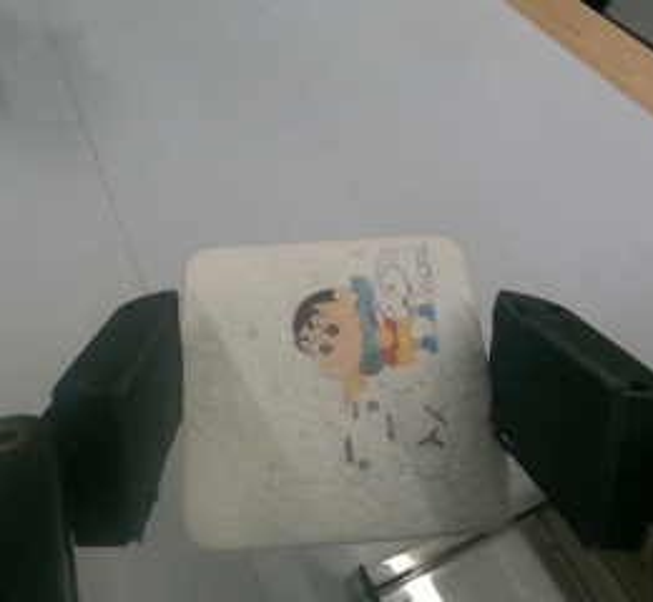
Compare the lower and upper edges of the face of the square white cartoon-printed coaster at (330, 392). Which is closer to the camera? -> lower
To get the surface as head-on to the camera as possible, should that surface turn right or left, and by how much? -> turn it 2° left
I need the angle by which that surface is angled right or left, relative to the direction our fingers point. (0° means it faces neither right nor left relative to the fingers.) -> 3° left
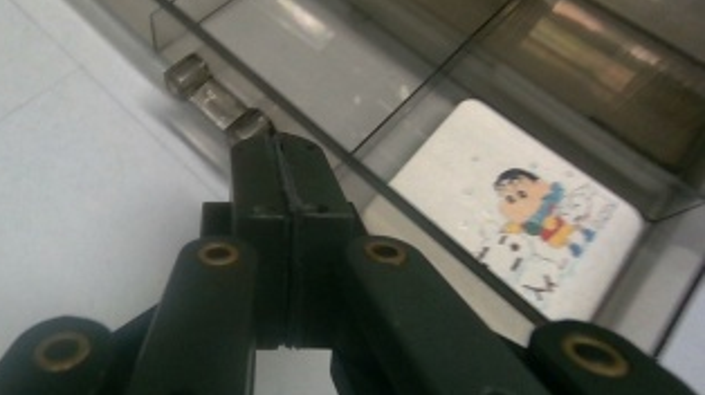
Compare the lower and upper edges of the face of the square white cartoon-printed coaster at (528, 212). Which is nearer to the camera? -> lower
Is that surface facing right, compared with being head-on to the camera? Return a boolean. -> true
